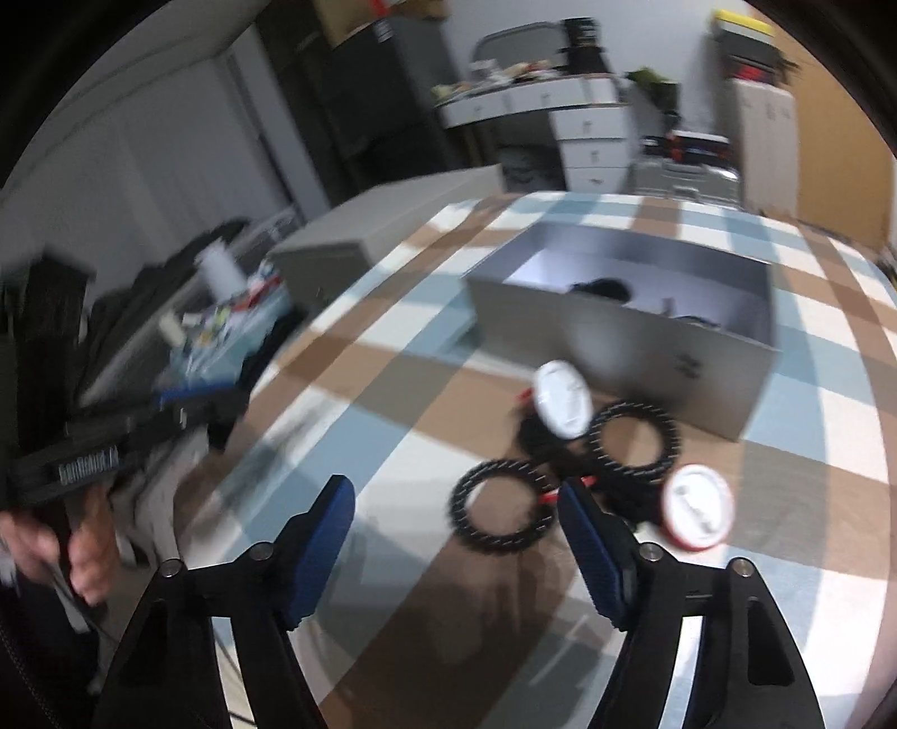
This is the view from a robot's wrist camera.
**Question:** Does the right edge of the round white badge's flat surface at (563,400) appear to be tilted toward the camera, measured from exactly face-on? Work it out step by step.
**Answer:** Normal (right, down, forward): [0.49, -0.43, -0.76]
Result: no

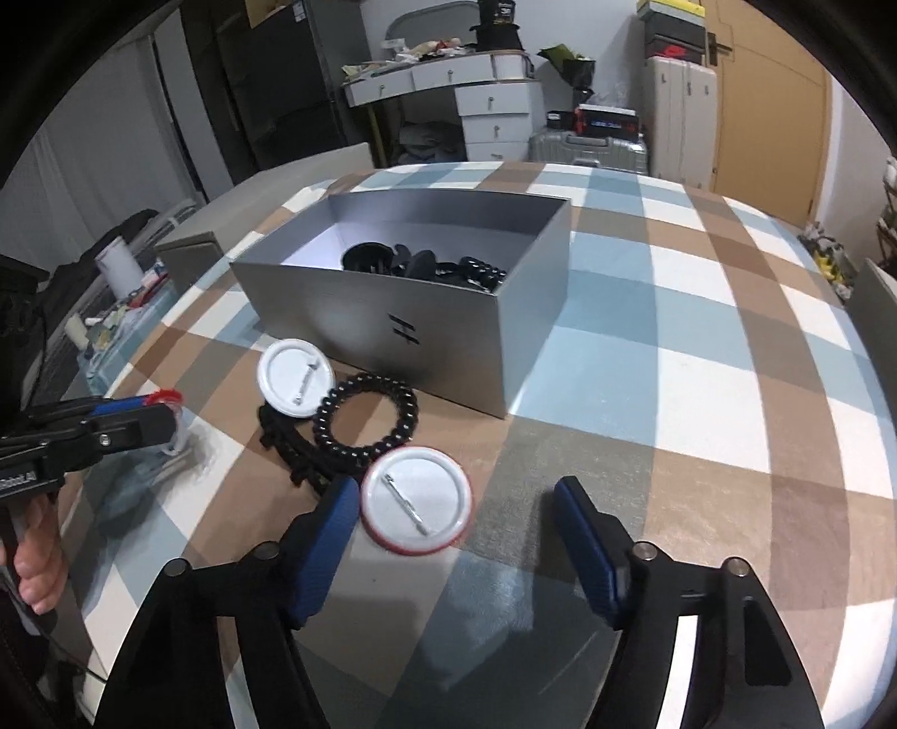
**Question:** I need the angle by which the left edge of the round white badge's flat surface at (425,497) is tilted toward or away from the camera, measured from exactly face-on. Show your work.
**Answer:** Normal (right, down, forward): [0.07, -0.56, -0.82]
Result: 1° toward the camera

